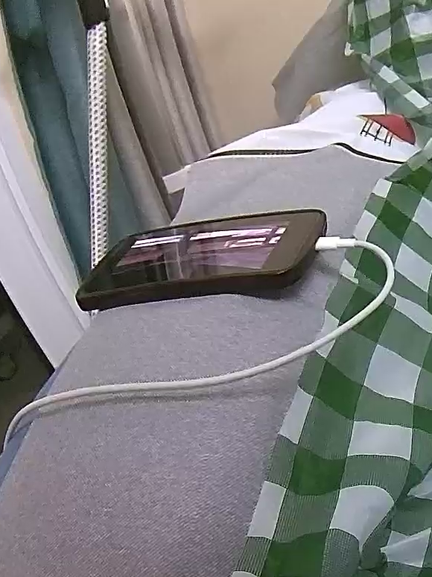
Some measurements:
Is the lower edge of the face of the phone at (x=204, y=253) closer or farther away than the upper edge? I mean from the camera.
closer
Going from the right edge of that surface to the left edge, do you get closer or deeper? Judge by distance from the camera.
deeper
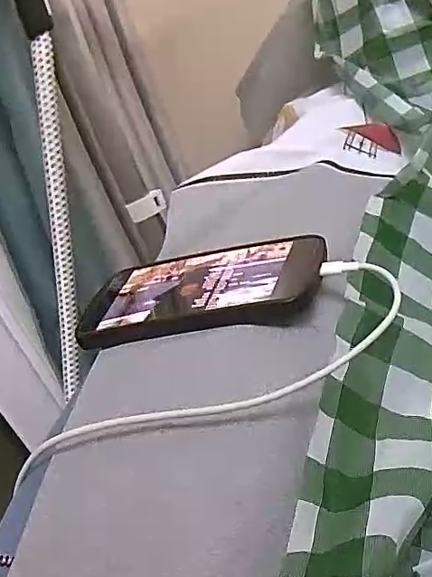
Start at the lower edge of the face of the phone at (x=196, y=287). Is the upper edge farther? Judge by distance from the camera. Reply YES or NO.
YES
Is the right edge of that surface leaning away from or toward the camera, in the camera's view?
toward
